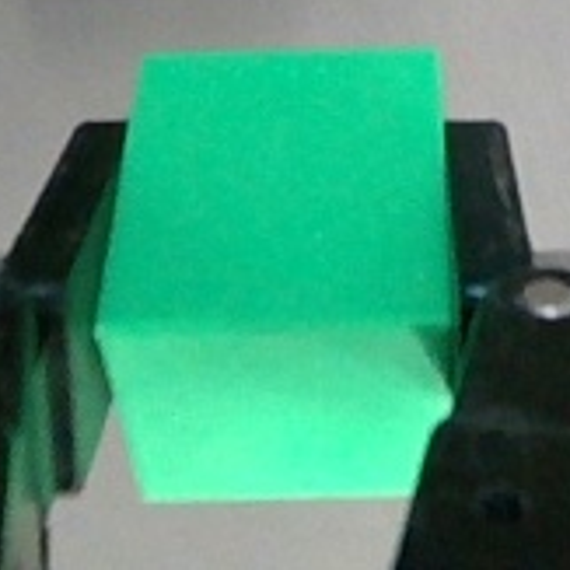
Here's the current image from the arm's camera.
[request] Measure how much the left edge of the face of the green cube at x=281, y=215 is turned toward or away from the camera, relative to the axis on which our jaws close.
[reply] 1° toward the camera.
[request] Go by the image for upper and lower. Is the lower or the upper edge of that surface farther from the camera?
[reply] The upper edge.
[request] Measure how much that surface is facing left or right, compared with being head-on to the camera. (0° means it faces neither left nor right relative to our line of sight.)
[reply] 3° left.
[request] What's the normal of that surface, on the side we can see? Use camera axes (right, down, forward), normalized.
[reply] (-0.05, -0.52, -0.85)
